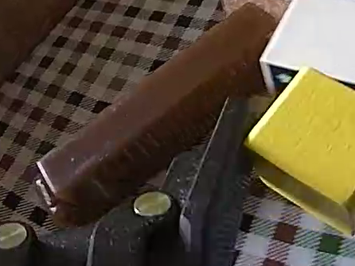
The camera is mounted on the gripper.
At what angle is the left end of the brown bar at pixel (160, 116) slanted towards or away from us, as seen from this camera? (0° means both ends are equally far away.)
Towards us by 3°.
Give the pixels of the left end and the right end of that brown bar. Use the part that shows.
(49, 212) and (273, 18)
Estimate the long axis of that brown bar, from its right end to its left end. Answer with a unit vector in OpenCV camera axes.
x=-0.75, y=0.66, z=-0.05
